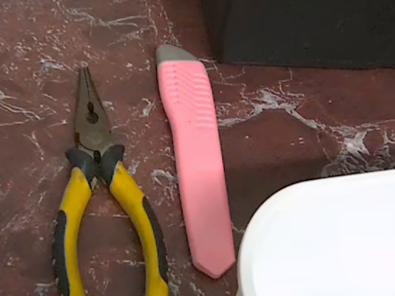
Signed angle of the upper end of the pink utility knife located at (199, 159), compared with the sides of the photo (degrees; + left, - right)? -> 9
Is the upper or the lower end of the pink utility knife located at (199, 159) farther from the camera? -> The upper end.
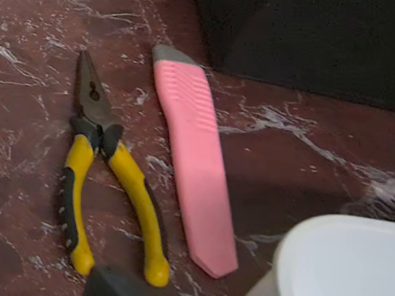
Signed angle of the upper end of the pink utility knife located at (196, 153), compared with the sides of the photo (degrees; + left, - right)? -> 10
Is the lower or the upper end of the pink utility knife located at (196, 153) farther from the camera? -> The upper end.
